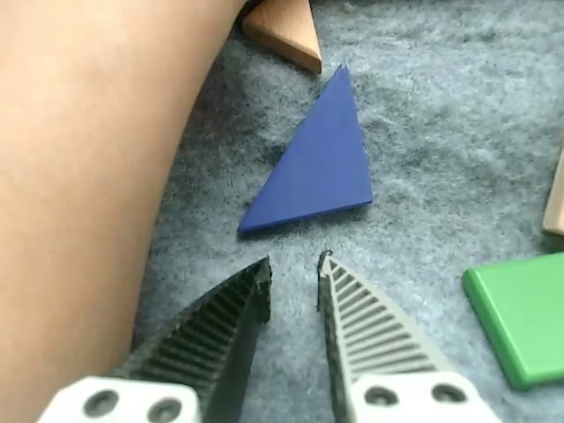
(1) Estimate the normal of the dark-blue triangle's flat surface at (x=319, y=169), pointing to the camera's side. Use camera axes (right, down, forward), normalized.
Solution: x=-0.07, y=-0.18, z=-0.98
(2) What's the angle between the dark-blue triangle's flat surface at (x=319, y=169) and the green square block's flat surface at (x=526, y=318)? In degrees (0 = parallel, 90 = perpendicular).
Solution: 3 degrees
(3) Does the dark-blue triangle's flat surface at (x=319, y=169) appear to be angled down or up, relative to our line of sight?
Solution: up
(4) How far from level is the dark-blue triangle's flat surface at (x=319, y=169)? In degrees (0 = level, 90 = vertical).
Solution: 2 degrees
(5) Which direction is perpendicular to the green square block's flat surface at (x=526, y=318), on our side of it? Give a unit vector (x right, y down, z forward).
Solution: x=-0.11, y=-0.21, z=-0.97
